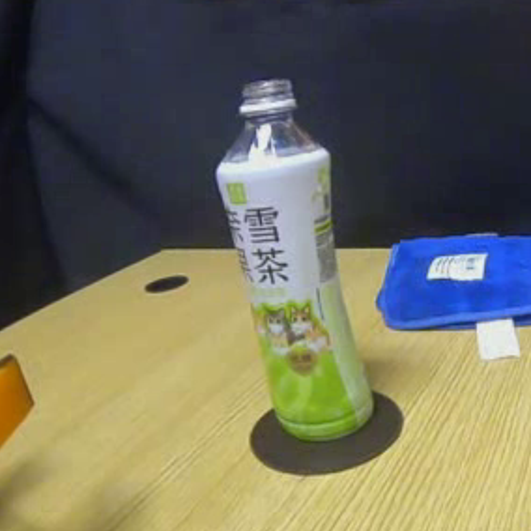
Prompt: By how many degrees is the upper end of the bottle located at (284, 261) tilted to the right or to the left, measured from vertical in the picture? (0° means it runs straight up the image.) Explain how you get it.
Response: Ends: upper (260, 80); lower (332, 439)
Result: 11 degrees left

